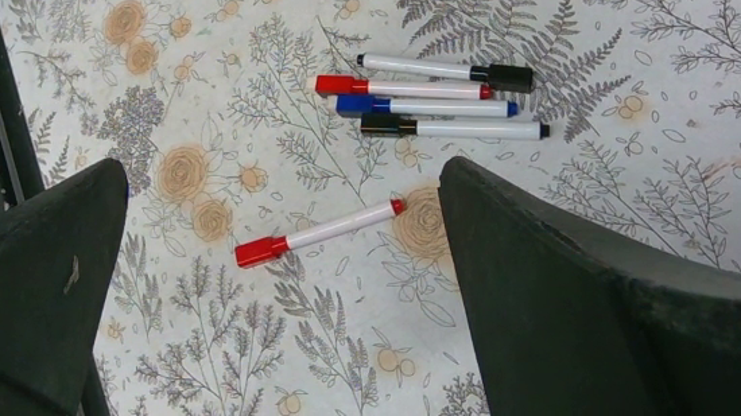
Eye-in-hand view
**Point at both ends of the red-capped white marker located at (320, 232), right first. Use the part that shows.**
(405, 205) and (236, 259)

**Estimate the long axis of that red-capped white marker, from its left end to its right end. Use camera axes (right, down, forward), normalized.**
(0.94, -0.31, -0.16)

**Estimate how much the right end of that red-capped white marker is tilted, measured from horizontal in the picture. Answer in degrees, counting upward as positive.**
18

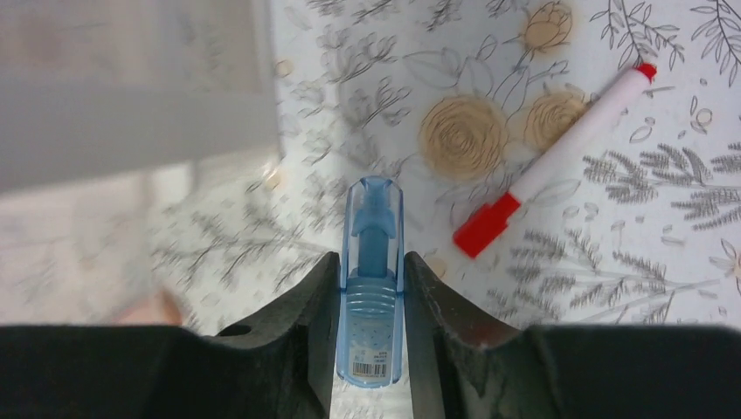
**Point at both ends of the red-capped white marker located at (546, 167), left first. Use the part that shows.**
(460, 248) and (653, 65)

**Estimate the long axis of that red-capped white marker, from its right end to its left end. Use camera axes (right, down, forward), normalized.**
(-0.67, 0.71, 0.24)

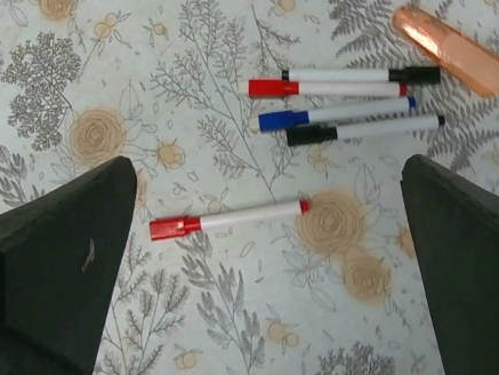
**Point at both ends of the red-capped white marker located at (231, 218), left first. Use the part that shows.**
(149, 231) and (309, 205)

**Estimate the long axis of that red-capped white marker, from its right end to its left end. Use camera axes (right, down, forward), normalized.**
(-0.98, 0.16, 0.08)

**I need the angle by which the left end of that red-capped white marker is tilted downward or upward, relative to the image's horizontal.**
9 degrees downward

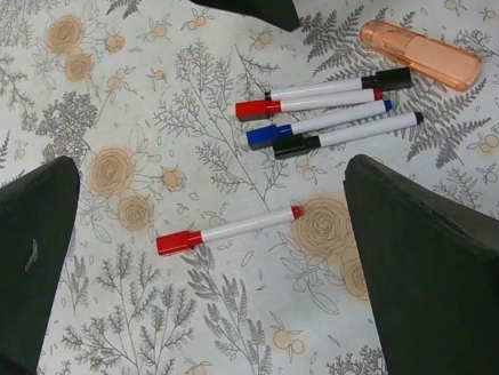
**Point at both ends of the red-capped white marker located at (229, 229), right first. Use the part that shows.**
(302, 211) and (157, 248)

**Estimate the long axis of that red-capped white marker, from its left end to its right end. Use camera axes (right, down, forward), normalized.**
(0.96, -0.26, -0.12)

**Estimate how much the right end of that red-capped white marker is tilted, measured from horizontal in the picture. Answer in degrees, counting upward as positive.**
15

